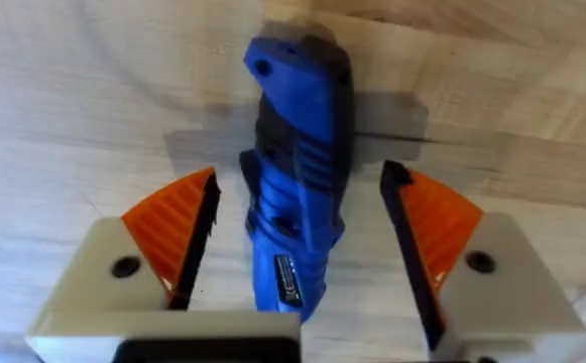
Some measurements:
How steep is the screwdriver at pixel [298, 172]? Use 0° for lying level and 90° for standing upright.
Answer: 5 degrees
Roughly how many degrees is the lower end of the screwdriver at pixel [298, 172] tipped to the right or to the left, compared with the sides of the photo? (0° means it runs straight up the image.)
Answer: Left by 5 degrees
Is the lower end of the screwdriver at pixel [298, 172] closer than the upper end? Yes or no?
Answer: No
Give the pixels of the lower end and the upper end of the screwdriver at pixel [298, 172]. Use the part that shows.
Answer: [284, 320] and [312, 23]
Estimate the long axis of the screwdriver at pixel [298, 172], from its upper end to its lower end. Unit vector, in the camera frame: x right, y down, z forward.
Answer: x=-0.08, y=0.86, z=0.50
